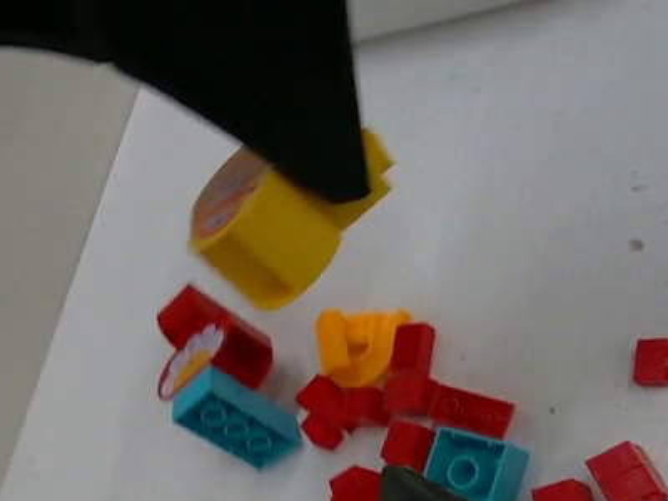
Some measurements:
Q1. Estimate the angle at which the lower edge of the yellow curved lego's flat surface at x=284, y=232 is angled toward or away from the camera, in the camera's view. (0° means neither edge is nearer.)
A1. 4 degrees toward

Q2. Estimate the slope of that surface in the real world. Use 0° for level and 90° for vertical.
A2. 74 degrees

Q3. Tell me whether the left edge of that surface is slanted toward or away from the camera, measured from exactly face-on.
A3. toward

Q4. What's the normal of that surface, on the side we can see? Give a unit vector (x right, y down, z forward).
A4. [0.51, -0.03, -0.86]

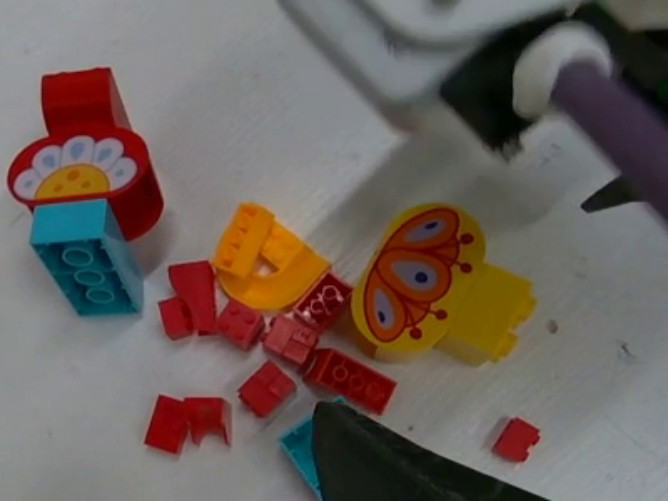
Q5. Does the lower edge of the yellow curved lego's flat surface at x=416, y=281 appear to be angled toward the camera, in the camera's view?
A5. yes

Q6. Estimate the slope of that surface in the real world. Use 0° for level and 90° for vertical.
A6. 1 degree

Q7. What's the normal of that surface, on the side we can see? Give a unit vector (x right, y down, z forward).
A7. [0.01, -0.29, -0.96]

